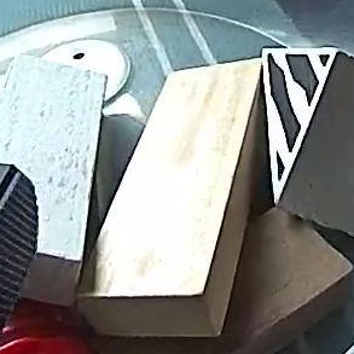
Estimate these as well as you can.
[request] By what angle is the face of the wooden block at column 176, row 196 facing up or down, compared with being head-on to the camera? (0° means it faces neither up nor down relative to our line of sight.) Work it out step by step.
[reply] Normal (right, down, forward): (-0.30, -0.75, -0.59)
Result: 50 degrees up
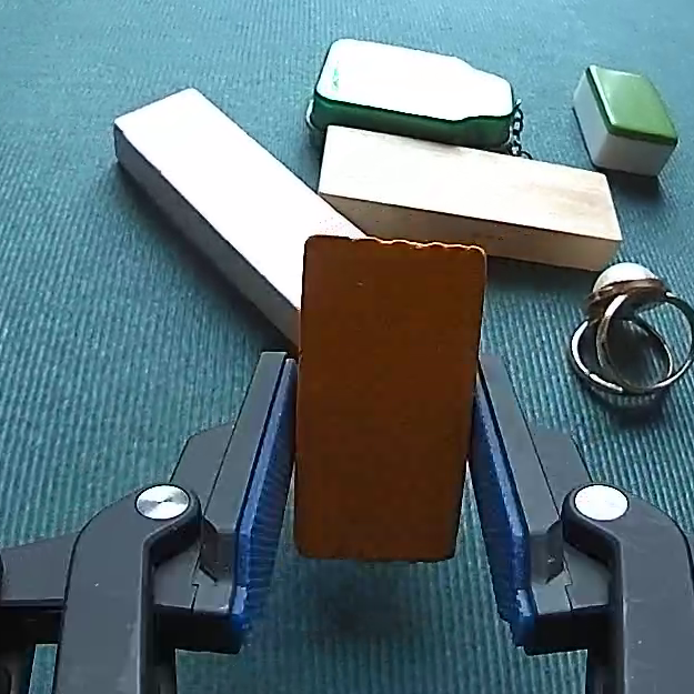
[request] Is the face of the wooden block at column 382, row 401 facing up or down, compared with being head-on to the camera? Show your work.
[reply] Normal (right, down, forward): (-0.03, 0.24, -0.97)
Result: down
